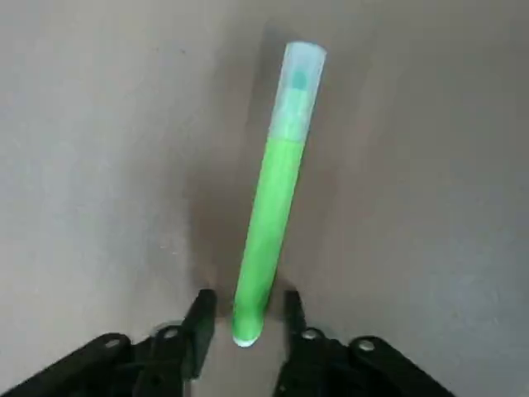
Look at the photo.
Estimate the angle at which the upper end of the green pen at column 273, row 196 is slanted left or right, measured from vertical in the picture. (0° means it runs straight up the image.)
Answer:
12° right
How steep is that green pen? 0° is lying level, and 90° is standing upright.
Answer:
2°
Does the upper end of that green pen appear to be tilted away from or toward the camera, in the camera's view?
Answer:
toward
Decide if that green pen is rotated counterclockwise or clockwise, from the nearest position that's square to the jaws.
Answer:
clockwise
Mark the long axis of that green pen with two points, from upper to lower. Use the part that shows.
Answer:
column 306, row 42 and column 241, row 346
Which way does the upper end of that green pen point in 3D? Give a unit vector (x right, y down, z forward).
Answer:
[0.20, -0.95, -0.24]
